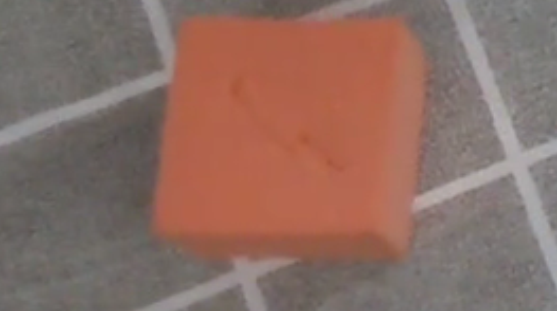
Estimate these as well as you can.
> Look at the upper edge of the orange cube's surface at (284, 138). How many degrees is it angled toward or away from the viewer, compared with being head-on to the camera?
10 deg away
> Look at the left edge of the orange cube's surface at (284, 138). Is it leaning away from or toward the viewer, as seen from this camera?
away
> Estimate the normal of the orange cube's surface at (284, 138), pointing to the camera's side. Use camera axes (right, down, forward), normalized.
(-0.17, -0.16, -0.97)
